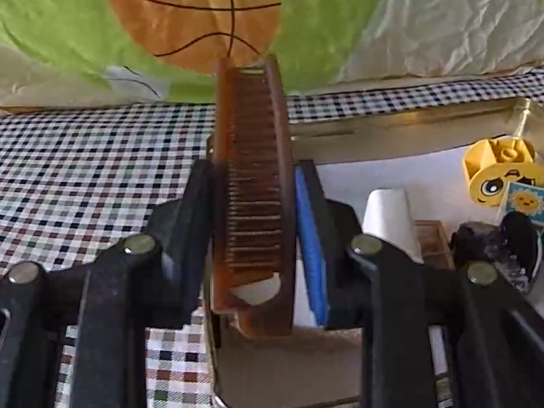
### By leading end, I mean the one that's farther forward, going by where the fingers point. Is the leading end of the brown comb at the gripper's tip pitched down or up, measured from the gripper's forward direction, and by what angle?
Up by 38 deg

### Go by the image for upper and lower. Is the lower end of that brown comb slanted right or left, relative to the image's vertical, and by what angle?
0 deg

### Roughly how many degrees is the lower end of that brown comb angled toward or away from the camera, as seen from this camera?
Toward the camera by 21 deg

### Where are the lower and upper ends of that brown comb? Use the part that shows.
column 252, row 336 and column 252, row 57

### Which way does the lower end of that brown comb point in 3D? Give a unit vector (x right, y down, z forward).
x=0.02, y=0.95, z=-0.30

